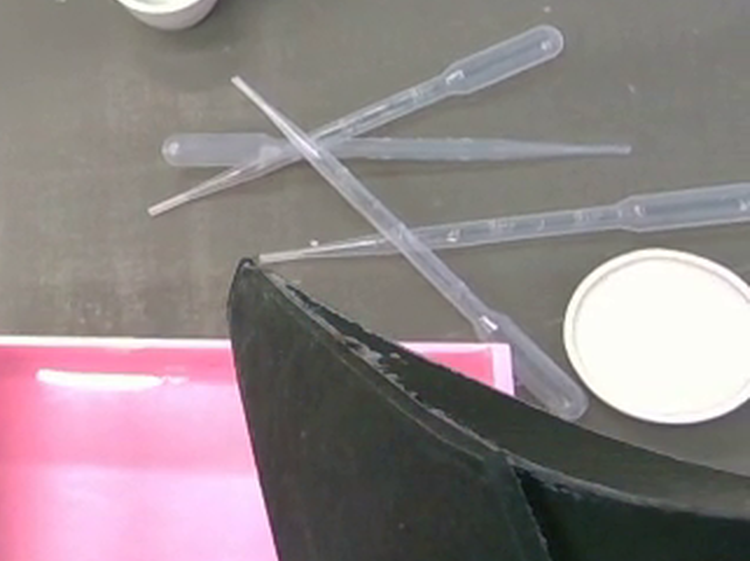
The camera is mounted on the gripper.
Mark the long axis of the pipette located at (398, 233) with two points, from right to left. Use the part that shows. (585, 412) and (236, 79)
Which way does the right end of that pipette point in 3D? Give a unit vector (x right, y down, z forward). (0.69, 0.72, 0.01)
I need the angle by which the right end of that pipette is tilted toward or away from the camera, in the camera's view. 1 degree toward
